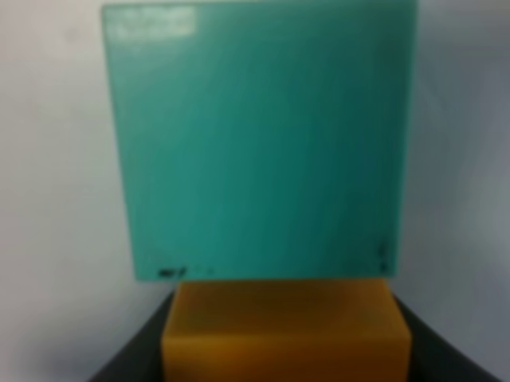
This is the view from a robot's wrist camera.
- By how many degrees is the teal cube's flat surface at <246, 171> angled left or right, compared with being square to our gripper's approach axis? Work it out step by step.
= Normal (right, down, forward): x=0.02, y=0.32, z=-0.95
Fingers: x=-0.03, y=-0.38, z=0.92
Result: Left by 1°.
